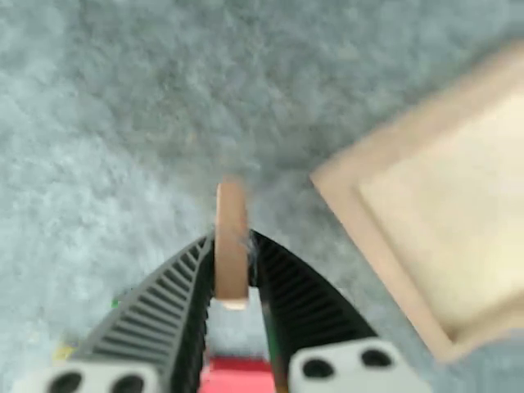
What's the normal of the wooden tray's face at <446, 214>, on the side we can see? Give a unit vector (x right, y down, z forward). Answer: [0.06, 0.50, -0.87]
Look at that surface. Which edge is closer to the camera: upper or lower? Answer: Upper
